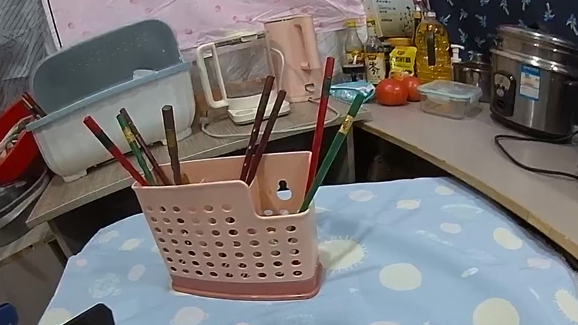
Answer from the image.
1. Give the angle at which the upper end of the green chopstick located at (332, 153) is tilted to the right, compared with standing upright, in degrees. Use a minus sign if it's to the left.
30
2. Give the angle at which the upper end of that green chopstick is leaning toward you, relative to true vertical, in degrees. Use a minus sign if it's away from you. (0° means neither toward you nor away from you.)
-3
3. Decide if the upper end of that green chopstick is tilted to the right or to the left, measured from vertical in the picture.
to the right
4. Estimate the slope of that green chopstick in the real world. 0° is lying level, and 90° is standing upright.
60 deg
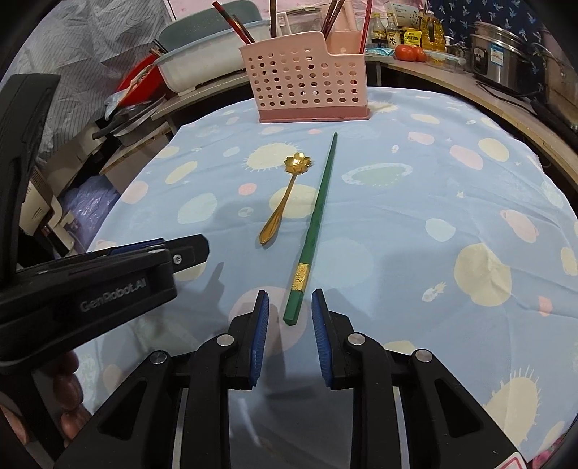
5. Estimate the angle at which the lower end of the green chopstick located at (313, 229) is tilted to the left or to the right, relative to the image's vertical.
14 deg to the left
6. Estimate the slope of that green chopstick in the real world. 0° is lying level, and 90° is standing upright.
2 deg
